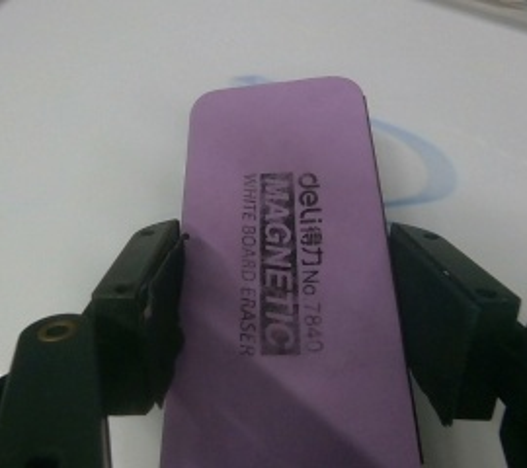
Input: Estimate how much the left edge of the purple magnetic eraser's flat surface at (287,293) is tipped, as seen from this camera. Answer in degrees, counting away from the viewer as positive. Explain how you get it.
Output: Normal (right, down, forward): [-0.12, -0.40, -0.91]
Result: 4
